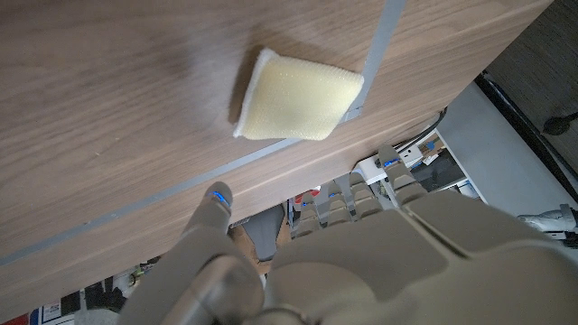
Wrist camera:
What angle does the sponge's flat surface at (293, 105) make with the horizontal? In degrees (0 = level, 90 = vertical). 9°.
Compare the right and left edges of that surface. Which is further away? Right.
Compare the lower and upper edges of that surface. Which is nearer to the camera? Upper.
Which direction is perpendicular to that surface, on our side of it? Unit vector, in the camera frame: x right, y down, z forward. (0.34, 0.78, -0.52)
